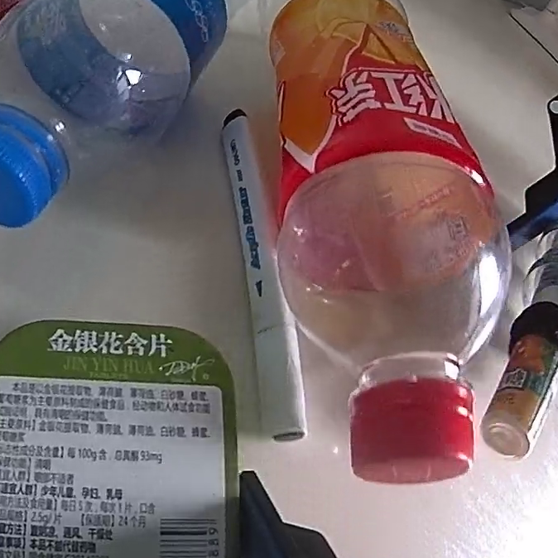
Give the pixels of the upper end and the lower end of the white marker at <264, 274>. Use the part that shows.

<228, 111> and <287, 440>

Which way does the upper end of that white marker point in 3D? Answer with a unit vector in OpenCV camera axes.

x=-0.15, y=-0.85, z=0.50

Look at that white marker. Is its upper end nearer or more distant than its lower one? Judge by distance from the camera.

more distant

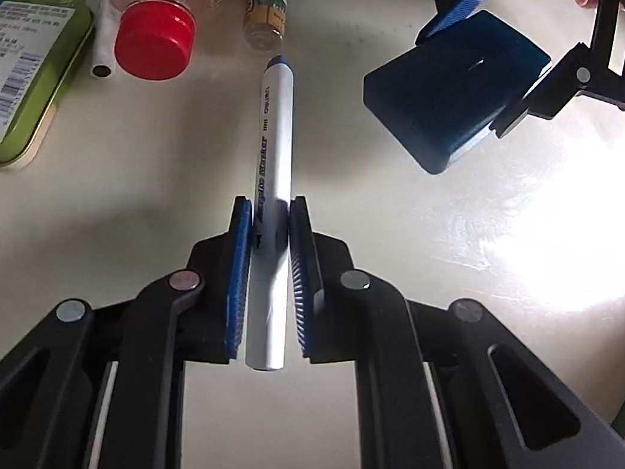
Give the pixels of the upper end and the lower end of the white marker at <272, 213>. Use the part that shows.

<280, 55> and <264, 370>

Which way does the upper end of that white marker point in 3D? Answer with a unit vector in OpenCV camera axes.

x=0.01, y=-0.97, z=0.23

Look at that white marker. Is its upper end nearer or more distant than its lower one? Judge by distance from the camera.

more distant

